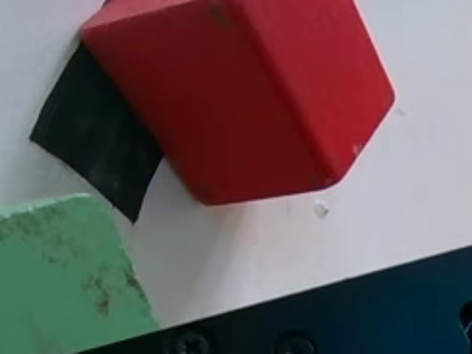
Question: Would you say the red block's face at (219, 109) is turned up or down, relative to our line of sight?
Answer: down

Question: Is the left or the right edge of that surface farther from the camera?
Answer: the left edge

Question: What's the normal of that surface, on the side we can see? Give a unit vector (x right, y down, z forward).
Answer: [-0.46, 0.57, -0.67]

